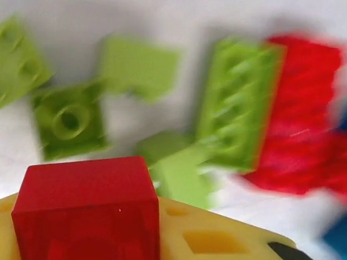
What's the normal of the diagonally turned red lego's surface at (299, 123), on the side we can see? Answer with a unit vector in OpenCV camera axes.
(0.30, 0.20, -0.93)
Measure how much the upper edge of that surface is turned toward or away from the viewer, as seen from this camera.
Toward by 12 degrees
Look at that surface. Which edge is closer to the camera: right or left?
Left
